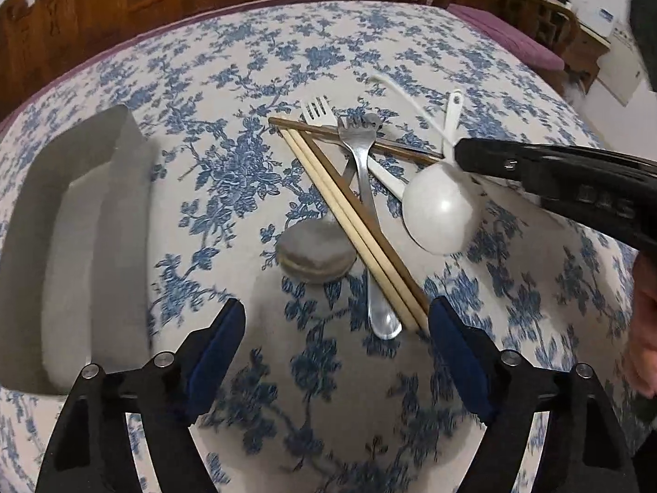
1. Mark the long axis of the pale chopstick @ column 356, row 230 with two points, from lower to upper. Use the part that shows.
column 424, row 335 and column 285, row 127
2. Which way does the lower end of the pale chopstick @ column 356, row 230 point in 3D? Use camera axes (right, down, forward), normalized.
x=0.47, y=0.78, z=-0.42
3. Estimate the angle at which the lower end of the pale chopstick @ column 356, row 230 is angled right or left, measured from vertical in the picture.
Right by 34 degrees.
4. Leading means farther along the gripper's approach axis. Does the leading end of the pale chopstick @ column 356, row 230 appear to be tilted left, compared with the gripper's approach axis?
Yes.
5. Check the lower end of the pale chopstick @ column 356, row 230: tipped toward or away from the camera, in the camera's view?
Toward.
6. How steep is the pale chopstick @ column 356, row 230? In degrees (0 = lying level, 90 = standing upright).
1 degree.
